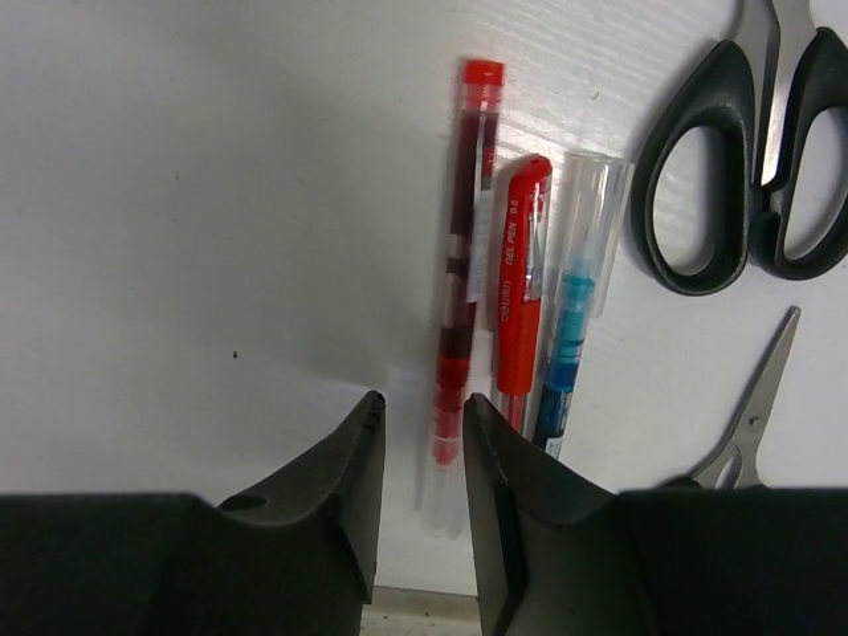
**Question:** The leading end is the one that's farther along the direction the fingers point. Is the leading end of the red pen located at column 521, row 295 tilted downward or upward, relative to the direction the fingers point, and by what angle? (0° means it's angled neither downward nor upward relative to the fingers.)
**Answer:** 67° upward.

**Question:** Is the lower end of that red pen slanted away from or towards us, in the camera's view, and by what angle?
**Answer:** 24° away from us.

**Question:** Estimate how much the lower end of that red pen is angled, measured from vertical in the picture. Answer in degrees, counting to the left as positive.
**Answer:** 4

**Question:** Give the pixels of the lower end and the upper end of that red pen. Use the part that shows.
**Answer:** column 510, row 431 and column 531, row 155

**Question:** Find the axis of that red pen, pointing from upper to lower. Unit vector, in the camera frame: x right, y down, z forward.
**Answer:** [0.01, 0.91, 0.42]

